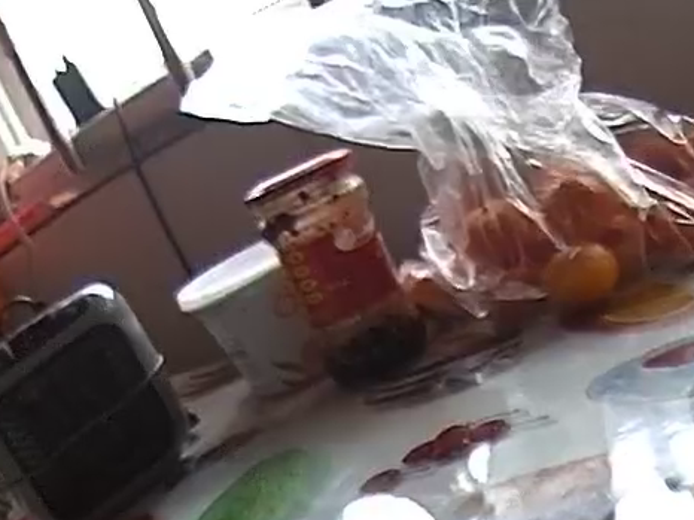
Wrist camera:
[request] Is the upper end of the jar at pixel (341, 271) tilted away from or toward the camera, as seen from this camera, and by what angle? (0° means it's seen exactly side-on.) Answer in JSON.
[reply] {"direction": "toward", "degrees": 11}
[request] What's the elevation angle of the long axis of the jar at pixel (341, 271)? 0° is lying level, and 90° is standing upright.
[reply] 89 deg
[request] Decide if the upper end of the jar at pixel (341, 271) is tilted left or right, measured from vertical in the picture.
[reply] Left
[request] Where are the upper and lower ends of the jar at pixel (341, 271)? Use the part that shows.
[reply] (292, 167) and (391, 377)
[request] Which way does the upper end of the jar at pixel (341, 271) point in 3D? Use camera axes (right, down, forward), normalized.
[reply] (-0.42, -0.89, -0.18)
